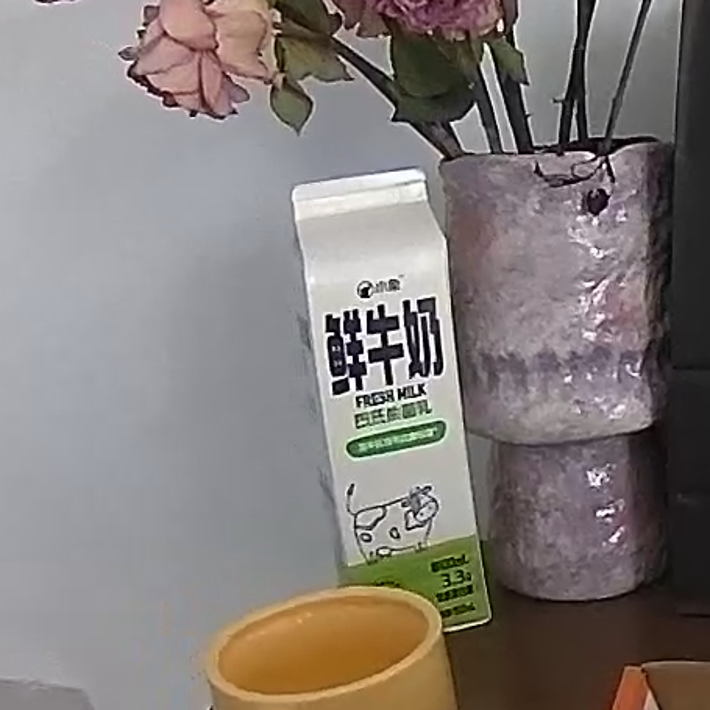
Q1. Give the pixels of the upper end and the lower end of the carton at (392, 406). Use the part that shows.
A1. (376, 172) and (424, 640)

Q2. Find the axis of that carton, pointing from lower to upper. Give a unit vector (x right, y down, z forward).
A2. [-0.12, -0.98, -0.14]

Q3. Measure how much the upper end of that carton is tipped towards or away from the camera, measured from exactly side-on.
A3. 11° towards

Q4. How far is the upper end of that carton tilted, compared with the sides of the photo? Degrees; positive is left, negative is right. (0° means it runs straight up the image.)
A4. 6

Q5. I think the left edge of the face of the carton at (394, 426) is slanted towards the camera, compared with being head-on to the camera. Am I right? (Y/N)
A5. Y

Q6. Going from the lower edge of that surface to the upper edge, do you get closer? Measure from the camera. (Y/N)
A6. Y

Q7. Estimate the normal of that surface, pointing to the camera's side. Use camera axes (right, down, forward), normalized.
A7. [0.15, 0.14, -0.98]

